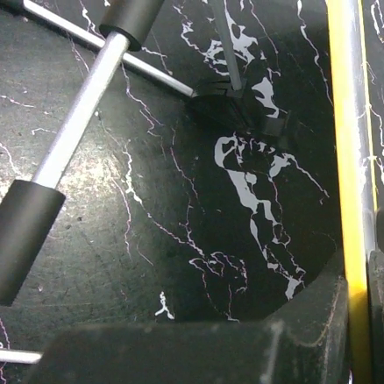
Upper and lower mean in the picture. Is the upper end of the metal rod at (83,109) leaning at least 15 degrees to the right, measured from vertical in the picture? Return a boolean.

True

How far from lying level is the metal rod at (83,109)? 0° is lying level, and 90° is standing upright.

0 degrees

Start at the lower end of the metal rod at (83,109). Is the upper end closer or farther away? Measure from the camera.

Farther away

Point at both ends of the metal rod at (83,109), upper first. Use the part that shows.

(121,33) and (44,186)

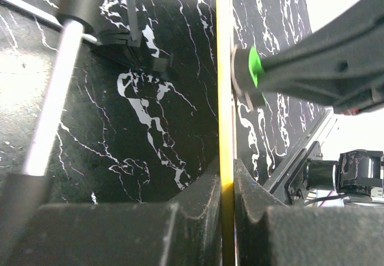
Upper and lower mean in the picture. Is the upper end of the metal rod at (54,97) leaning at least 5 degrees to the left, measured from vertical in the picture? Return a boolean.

False

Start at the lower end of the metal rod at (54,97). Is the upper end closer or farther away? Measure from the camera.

Farther away

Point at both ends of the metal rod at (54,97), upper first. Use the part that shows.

(76,21) and (33,175)

